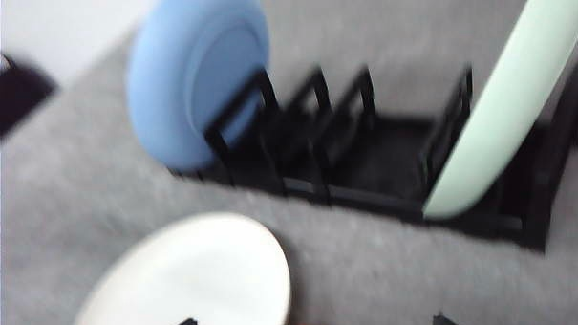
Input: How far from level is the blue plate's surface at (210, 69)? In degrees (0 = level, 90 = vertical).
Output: 73°
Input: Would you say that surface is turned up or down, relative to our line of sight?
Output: down
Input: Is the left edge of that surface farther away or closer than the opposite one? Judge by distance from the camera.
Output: closer
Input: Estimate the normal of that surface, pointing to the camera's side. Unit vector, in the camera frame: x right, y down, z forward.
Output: [0.85, 0.34, -0.41]
